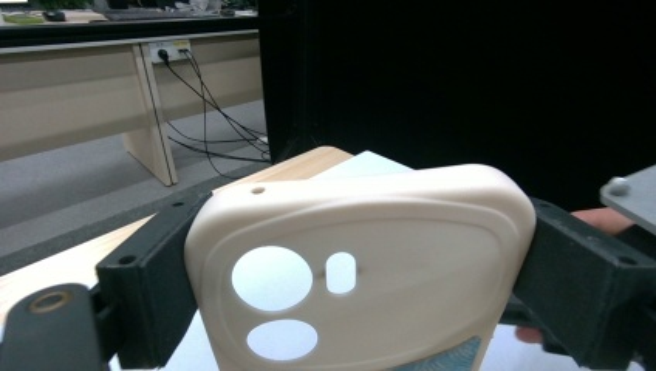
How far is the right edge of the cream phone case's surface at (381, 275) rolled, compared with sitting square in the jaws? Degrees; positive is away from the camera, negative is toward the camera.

4

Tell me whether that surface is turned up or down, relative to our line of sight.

down

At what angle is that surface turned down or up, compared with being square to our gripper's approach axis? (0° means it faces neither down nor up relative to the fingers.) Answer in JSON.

{"direction": "down", "degrees": 4}

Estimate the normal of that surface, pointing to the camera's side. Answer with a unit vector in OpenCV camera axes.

(0.07, 0.38, -0.92)

